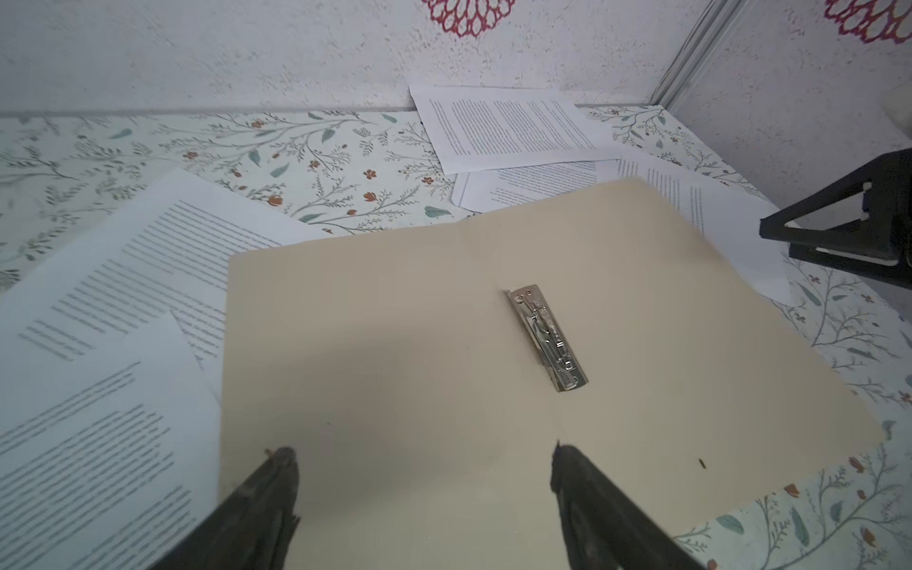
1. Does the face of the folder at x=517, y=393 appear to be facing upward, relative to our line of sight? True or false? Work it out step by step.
Normal (right, down, forward): x=0.20, y=-0.57, z=-0.80
Result: true
